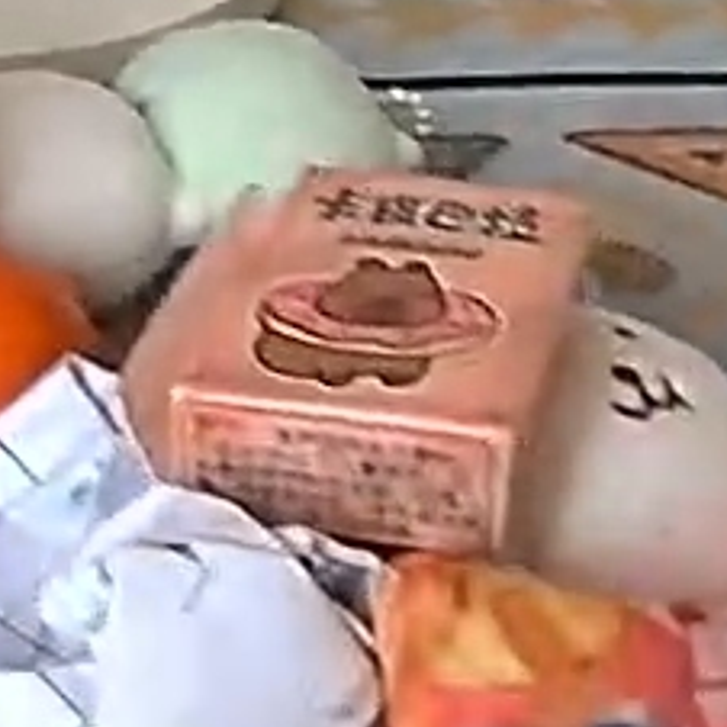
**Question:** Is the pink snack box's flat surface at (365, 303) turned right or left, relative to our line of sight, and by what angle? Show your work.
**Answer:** Normal (right, down, forward): x=-0.02, y=-0.82, z=-0.57
Result: 1 deg left

